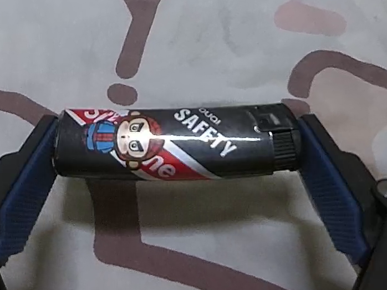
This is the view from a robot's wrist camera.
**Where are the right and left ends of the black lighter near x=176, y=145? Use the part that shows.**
x=300, y=135 and x=53, y=144

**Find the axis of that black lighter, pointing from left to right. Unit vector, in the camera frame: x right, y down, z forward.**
x=1.00, y=-0.04, z=0.04

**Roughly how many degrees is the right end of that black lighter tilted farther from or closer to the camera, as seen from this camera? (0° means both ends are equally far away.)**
0 degrees

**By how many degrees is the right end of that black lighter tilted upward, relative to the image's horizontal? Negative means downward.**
2

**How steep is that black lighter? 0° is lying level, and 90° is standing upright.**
2 degrees

